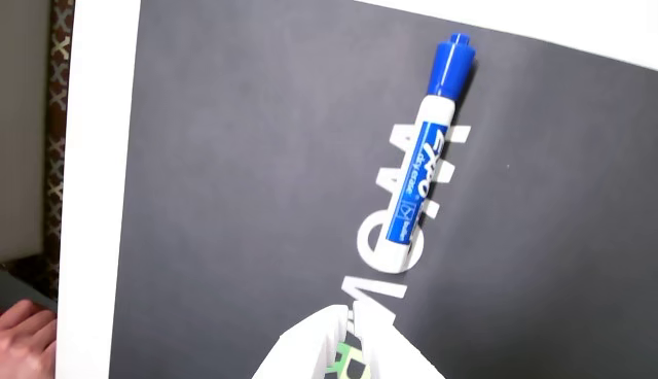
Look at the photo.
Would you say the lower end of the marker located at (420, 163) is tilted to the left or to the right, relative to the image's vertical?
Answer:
Left.
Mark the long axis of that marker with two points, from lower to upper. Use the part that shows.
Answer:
(384, 270) and (462, 33)
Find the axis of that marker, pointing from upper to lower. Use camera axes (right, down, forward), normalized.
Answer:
[-0.24, 0.96, 0.15]
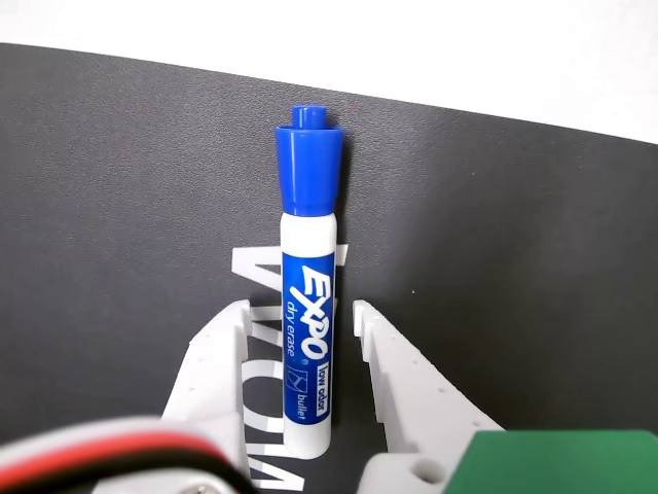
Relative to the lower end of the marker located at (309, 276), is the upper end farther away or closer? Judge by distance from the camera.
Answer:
Closer.
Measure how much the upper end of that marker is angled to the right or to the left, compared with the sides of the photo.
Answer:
1° right.
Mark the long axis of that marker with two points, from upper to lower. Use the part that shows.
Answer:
(311, 106) and (307, 458)
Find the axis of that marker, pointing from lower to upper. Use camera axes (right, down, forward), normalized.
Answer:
[0.03, -0.94, -0.34]
